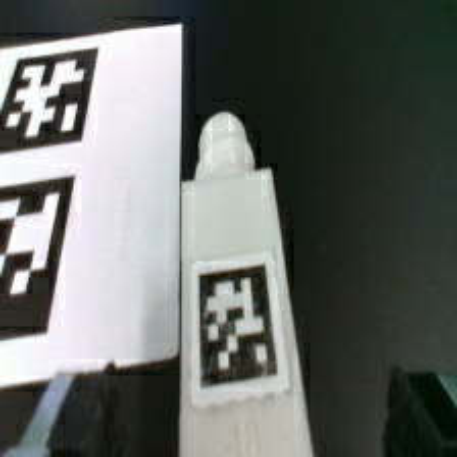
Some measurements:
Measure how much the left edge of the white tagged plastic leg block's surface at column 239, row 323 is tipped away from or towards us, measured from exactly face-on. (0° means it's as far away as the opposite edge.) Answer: 0°
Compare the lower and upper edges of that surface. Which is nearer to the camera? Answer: the lower edge
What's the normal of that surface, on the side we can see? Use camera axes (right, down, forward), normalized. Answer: x=-0.03, y=-0.63, z=-0.77
